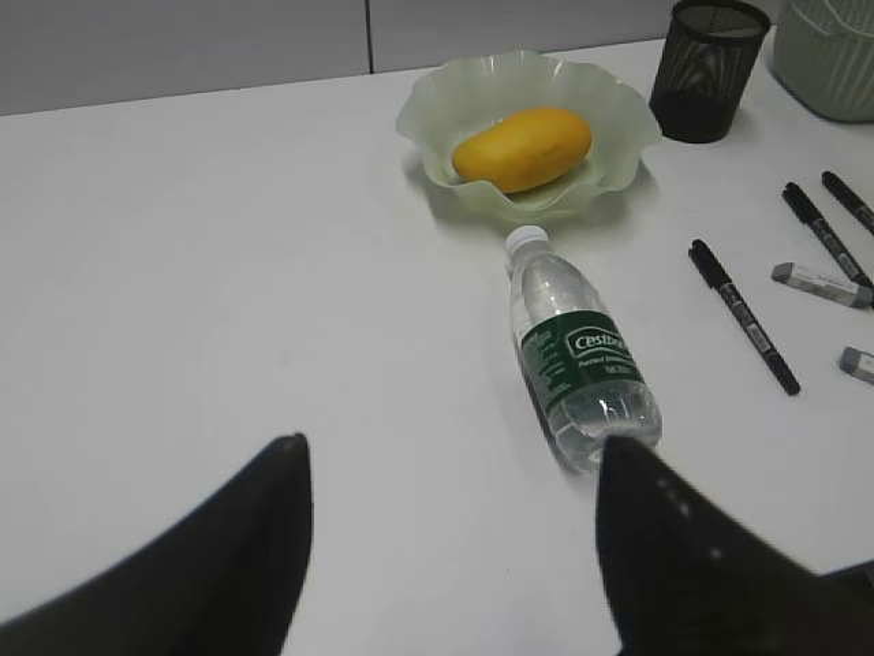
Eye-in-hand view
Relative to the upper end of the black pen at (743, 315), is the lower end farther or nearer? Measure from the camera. nearer
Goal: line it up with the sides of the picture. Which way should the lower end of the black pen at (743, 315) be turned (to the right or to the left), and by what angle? turn it 34° to the left
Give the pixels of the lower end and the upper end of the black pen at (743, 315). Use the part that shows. (796, 393) and (693, 241)
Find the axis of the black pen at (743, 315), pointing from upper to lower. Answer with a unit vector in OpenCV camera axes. x=0.20, y=0.75, z=-0.62
